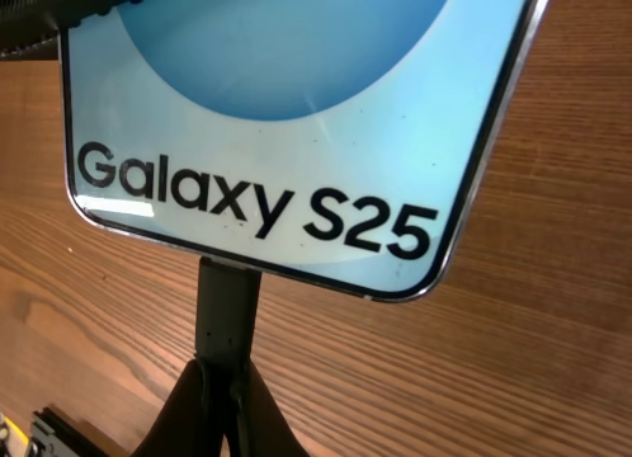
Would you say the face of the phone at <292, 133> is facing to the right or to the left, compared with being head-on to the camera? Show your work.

Normal (right, down, forward): (-0.17, 0.28, -0.95)
Result: Left.

